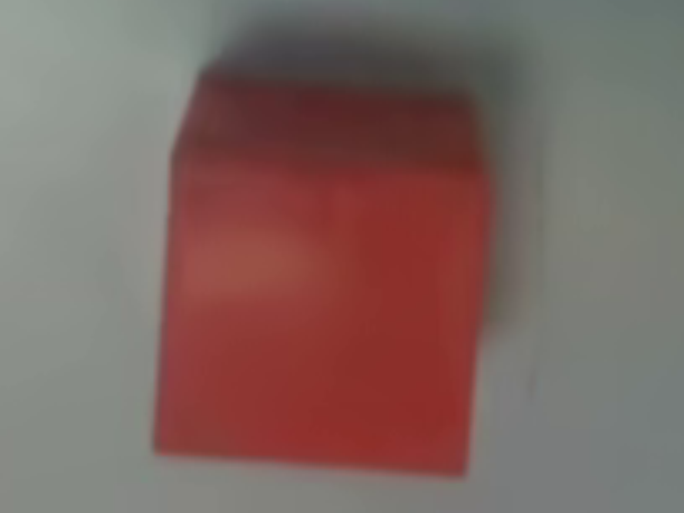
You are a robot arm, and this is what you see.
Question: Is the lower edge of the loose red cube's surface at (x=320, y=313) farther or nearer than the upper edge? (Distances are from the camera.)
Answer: Farther.

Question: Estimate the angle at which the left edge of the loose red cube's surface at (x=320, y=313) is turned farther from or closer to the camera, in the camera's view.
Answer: 1° closer to the camera.

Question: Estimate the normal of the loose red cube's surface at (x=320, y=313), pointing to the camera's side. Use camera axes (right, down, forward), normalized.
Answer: [0.02, 0.35, -0.94]

